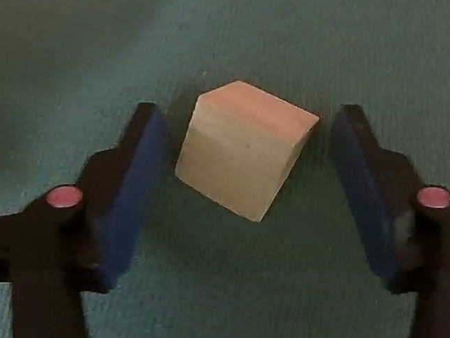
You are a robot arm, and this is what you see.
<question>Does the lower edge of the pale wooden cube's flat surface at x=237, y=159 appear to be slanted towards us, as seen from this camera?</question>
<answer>Nope.</answer>
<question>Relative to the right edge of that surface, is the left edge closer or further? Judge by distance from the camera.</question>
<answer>Further.</answer>
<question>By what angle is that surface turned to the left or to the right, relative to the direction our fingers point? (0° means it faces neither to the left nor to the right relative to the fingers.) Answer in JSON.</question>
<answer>{"direction": "left", "degrees": 26}</answer>
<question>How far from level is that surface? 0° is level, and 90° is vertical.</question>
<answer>48°.</answer>
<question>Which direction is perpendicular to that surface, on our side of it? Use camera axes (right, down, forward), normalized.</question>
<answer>[-0.47, 0.39, -0.79]</answer>
